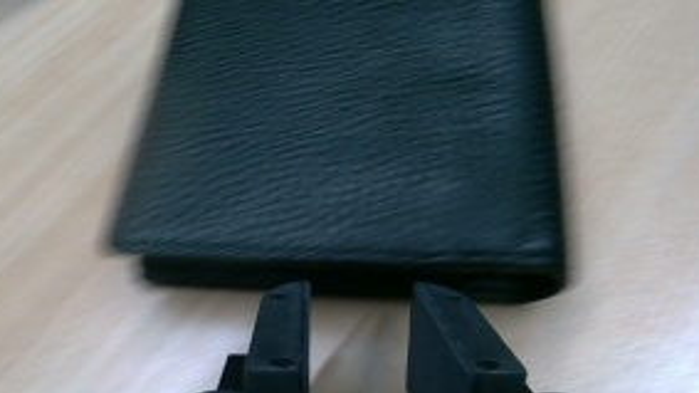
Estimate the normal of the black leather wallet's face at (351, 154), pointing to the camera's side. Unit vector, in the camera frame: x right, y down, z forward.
[-0.04, -0.58, -0.82]
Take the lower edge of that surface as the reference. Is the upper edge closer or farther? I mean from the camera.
farther
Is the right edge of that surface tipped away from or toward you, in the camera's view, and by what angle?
3° toward
